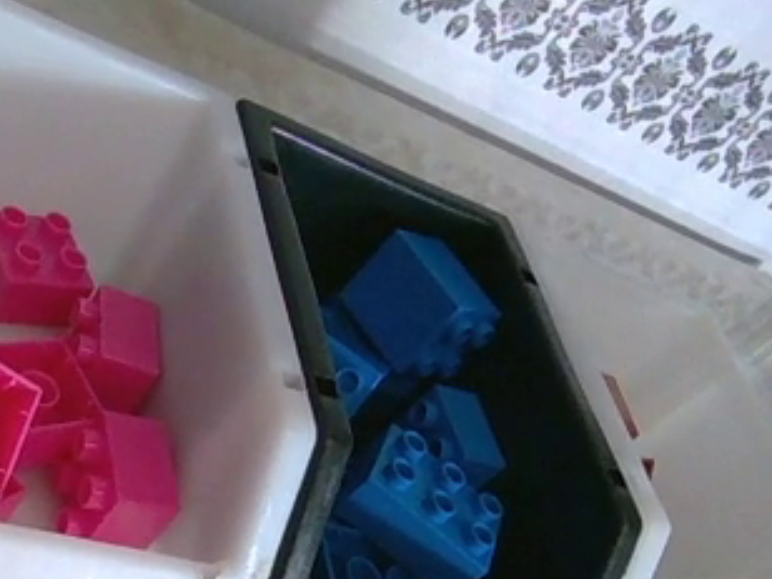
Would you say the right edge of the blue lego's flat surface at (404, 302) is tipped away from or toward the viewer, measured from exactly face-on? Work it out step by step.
Normal (right, down, forward): (-0.52, -0.08, -0.85)
Result: toward the viewer
